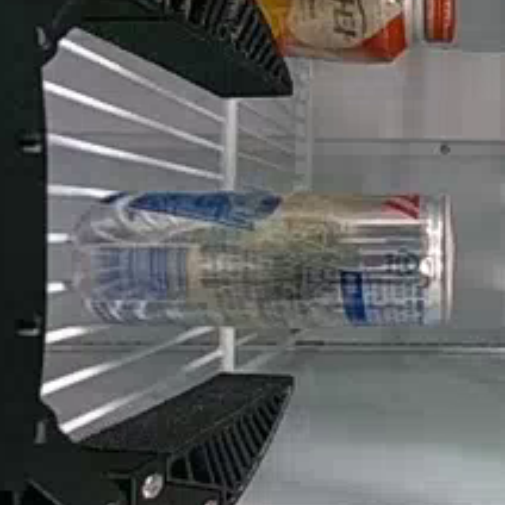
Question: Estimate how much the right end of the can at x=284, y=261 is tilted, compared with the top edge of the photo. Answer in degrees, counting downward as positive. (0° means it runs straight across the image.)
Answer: -1

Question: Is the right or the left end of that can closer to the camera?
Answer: The right end

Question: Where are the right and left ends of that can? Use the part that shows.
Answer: x=451, y=259 and x=74, y=264

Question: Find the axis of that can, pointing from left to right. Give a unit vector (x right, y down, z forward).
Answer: (0.93, -0.01, -0.36)

